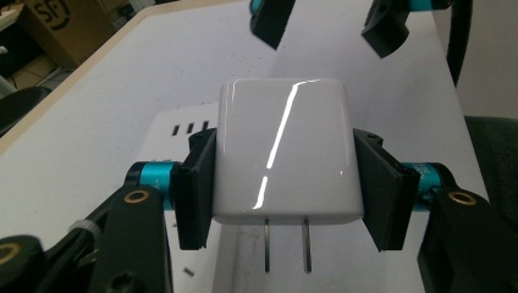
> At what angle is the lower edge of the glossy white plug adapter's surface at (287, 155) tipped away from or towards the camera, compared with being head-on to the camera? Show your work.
Normal (right, down, forward): [-0.04, -0.34, -0.94]
Result: Towards by 18°.
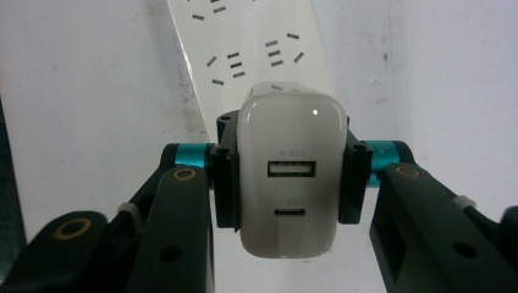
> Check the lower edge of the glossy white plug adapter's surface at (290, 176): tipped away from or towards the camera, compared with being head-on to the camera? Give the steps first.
Normal (right, down, forward): [-0.01, 0.26, -0.97]
Result: Away.
